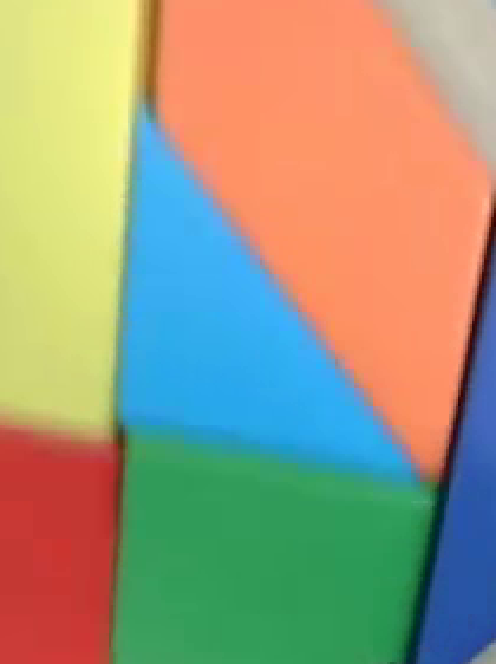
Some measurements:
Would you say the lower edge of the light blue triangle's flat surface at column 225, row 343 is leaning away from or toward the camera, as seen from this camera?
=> Away
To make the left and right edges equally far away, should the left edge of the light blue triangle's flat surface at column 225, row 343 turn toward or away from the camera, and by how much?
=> Turn it 19 deg toward the camera
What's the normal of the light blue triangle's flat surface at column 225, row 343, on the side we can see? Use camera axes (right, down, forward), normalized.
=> [-0.29, 0.23, -0.93]
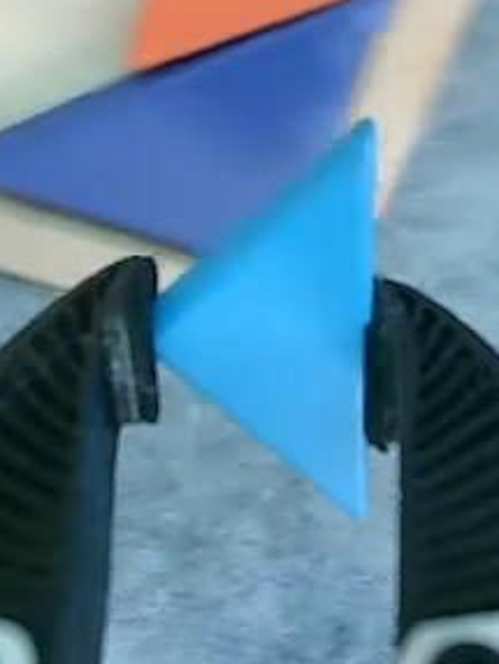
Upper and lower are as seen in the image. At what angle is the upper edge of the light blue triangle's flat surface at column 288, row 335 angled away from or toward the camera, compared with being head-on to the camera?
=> 22 deg toward
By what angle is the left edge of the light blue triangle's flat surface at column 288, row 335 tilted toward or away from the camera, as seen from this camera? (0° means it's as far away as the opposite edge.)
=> 3 deg toward
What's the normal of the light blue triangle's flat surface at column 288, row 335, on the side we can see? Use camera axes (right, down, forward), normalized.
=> [0.01, 0.37, -0.93]
